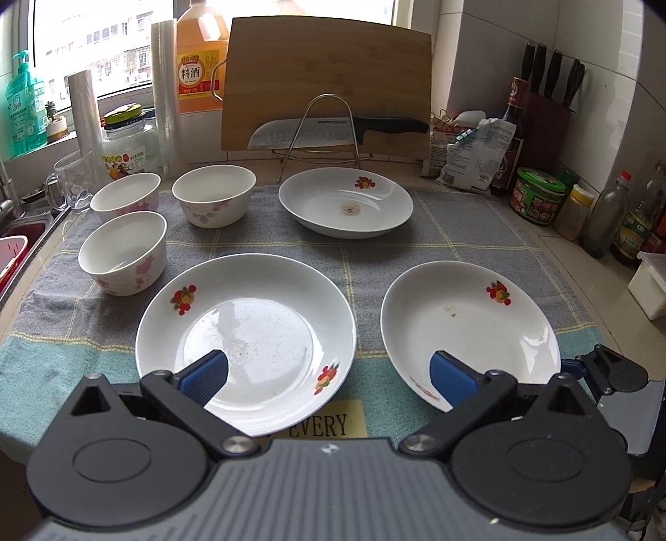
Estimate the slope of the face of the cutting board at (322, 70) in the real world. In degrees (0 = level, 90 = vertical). 68°
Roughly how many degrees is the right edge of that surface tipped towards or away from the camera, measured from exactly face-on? 6° away
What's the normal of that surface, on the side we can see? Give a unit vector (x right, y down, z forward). x=0.13, y=0.33, z=-0.94
